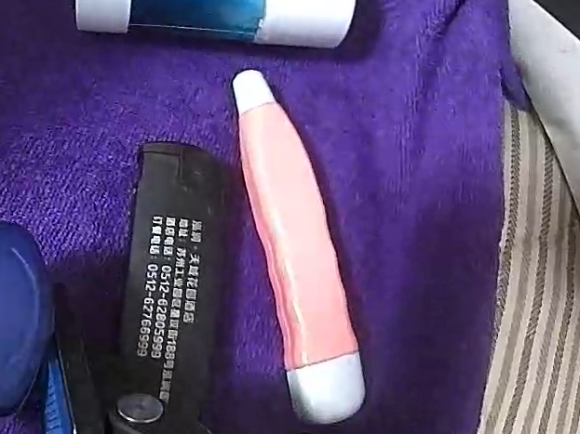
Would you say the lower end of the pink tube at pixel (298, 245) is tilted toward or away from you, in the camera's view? toward
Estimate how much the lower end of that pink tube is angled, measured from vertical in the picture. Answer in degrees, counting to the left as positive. -14
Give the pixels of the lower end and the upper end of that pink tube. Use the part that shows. (332, 424) and (245, 70)
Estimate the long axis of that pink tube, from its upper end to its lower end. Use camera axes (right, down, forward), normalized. x=0.27, y=0.92, z=-0.28
